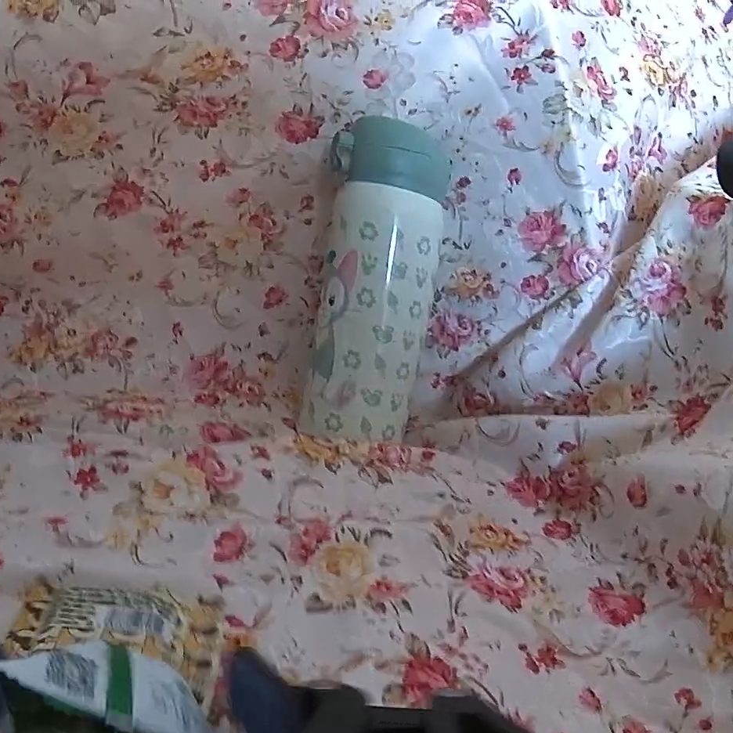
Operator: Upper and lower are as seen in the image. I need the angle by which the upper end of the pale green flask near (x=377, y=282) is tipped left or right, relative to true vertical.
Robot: right by 4°
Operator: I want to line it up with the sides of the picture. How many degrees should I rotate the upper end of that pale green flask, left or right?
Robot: turn it left by 10°
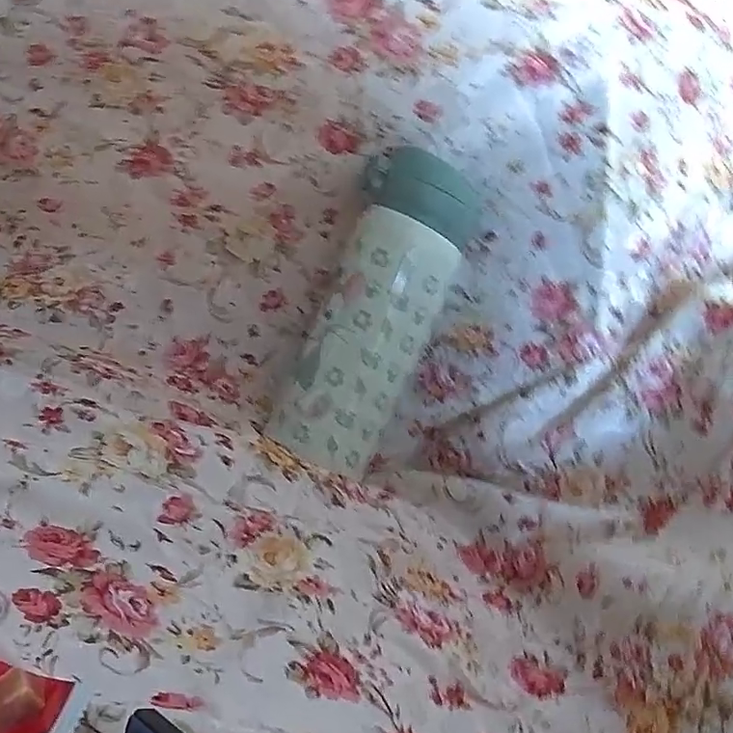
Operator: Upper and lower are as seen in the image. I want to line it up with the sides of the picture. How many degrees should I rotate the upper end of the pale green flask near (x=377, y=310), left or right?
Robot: turn it left by 23°
